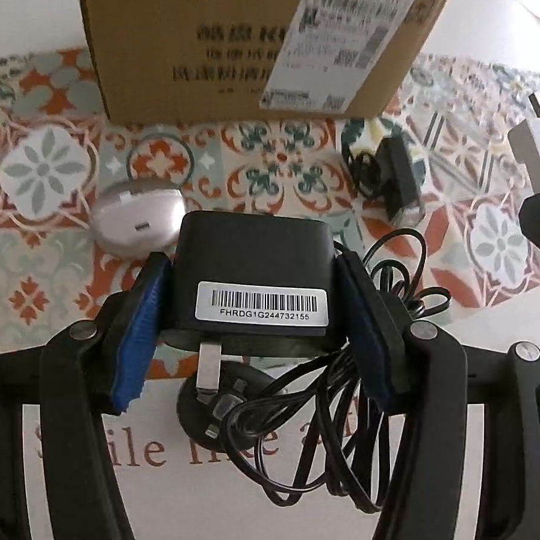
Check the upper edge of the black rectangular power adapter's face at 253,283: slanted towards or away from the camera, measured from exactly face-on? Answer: away
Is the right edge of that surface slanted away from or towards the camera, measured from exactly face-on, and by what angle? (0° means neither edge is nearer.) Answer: away by 6 degrees
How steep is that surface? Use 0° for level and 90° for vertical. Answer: 10 degrees
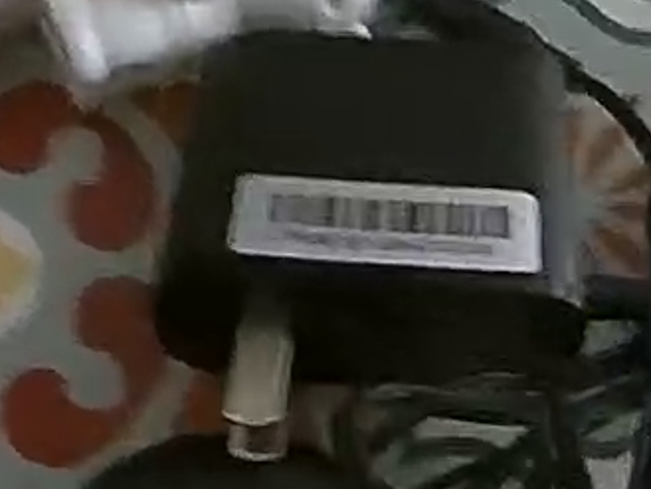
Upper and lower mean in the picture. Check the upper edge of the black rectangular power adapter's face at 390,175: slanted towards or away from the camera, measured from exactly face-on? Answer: away
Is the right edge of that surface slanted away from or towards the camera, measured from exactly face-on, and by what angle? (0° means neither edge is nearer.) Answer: away by 8 degrees
